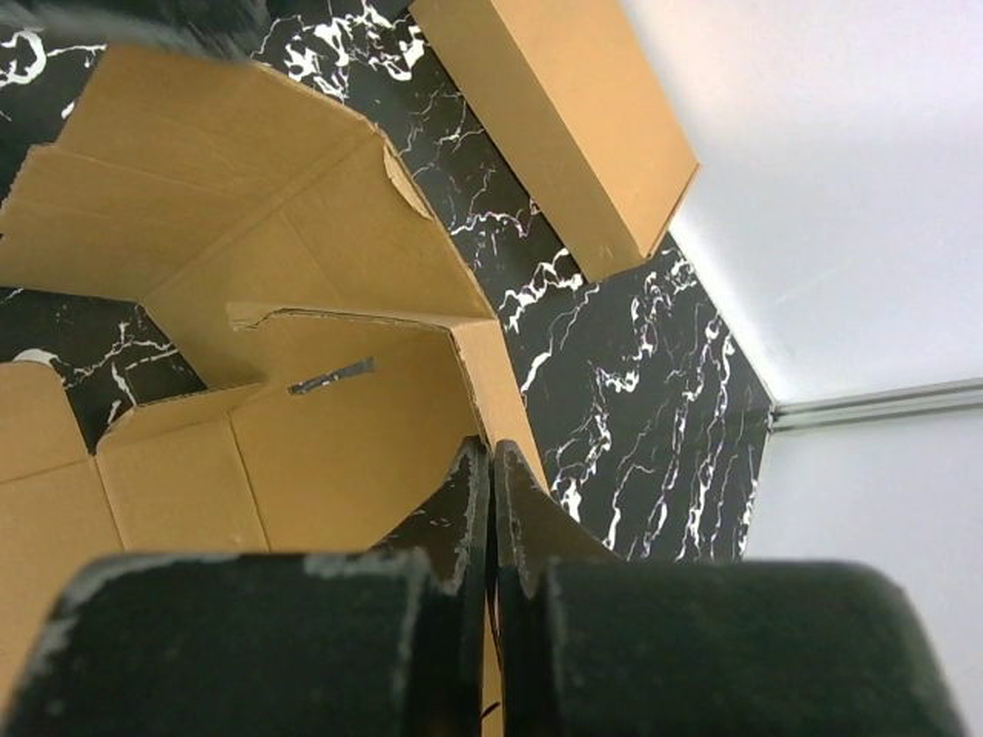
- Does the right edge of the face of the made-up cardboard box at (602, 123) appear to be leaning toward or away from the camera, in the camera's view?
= away
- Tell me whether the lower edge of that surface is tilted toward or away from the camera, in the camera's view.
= toward
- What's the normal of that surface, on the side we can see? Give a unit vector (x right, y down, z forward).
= [0.68, -0.18, -0.71]
